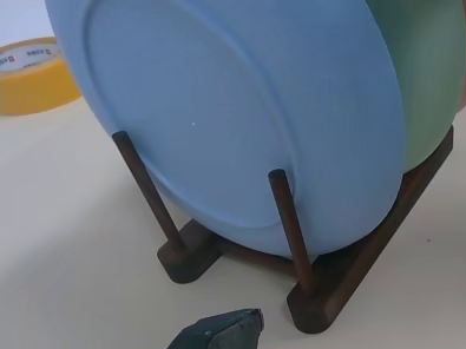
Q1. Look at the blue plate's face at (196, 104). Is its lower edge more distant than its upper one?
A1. yes

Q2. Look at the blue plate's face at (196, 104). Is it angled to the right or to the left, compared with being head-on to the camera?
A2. to the left

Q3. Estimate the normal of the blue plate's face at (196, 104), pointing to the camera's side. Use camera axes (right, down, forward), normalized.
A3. [-0.61, 0.55, -0.56]

